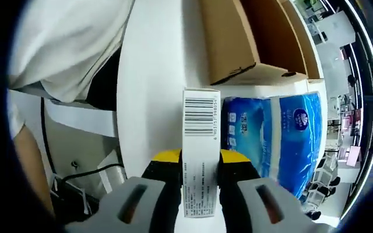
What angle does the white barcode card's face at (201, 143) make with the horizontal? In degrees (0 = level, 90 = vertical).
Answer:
15 degrees
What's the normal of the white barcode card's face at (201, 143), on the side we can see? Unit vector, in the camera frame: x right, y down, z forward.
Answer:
x=0.03, y=-0.06, z=-1.00
